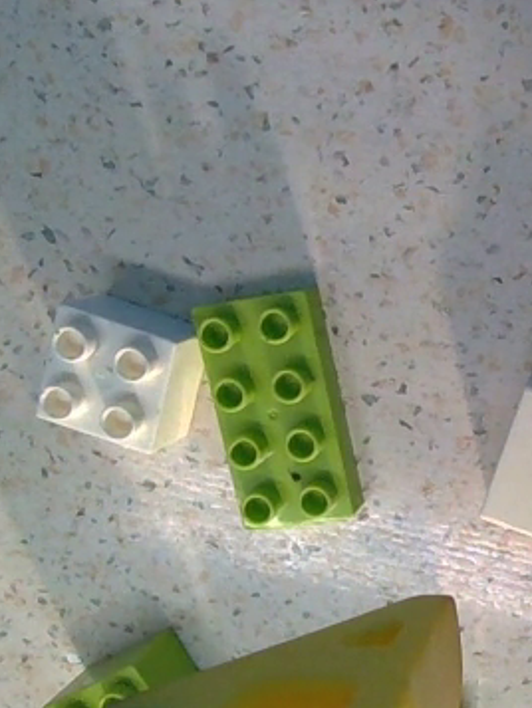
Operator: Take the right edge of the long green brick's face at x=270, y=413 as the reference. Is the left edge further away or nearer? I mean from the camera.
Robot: Further away.
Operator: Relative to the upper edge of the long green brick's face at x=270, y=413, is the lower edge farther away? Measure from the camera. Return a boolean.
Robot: True
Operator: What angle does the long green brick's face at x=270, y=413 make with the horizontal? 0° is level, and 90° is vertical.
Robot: 1 deg.
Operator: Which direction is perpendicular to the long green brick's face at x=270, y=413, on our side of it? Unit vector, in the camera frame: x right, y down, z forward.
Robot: [-0.39, 0.19, -0.90]
